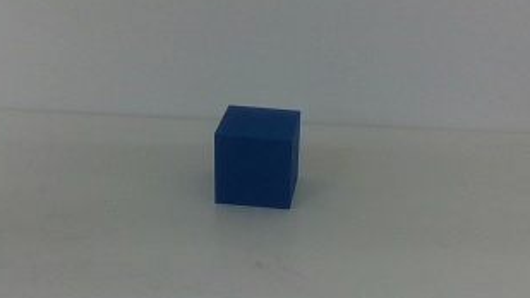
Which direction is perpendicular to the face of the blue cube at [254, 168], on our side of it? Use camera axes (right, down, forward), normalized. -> [-0.17, 0.55, -0.82]
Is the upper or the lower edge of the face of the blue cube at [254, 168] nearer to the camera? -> The upper edge.
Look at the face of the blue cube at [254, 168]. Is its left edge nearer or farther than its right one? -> Farther.
